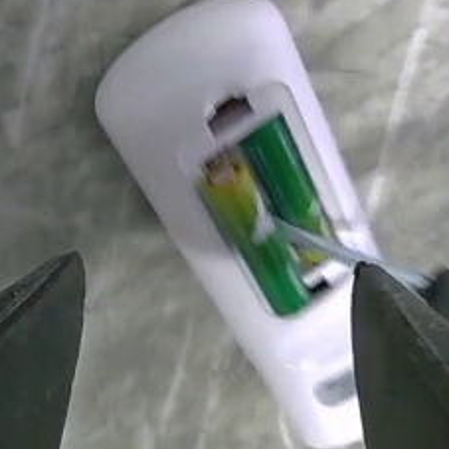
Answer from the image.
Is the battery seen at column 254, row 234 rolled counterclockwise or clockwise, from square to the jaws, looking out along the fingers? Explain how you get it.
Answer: Ends: upper column 210, row 159; lower column 298, row 310
Axis, lower to upper (right, down, forward): (-0.45, -0.75, -0.49)
Fingers: (0.03, -0.80, 0.60)
Result: Counterclockwise
